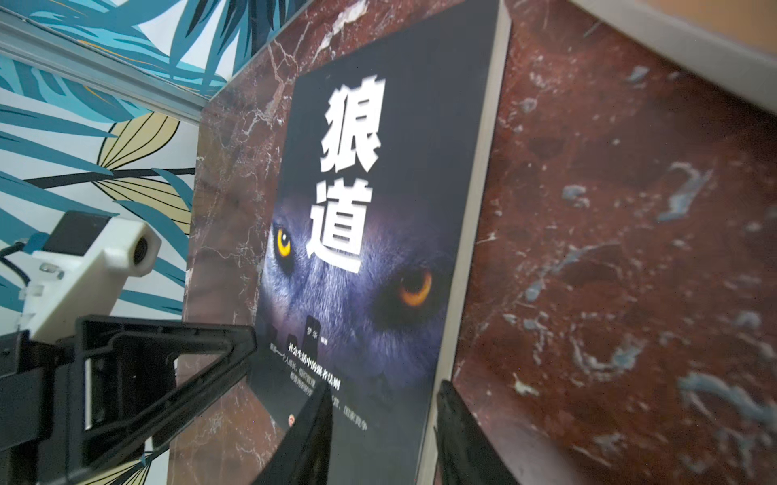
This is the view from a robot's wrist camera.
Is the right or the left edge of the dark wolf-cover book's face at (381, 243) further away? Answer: left
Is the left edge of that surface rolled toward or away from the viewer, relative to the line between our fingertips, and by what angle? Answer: 40° away
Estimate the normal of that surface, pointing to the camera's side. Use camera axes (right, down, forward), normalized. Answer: [-0.62, -0.09, -0.78]
